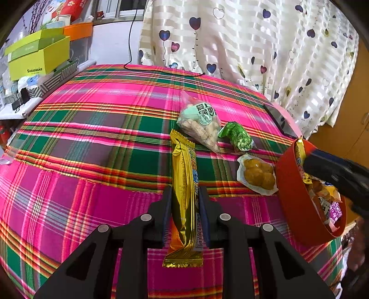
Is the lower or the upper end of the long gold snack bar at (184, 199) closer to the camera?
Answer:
Lower
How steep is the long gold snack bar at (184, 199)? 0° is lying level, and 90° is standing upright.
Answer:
3 deg
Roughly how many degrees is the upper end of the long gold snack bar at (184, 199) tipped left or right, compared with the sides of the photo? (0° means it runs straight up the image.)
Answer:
Left by 2 deg
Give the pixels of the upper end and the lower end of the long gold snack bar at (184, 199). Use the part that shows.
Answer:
(182, 129) and (186, 267)
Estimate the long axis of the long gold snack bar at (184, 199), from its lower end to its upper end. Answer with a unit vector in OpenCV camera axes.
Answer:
x=-0.03, y=-0.77, z=0.64
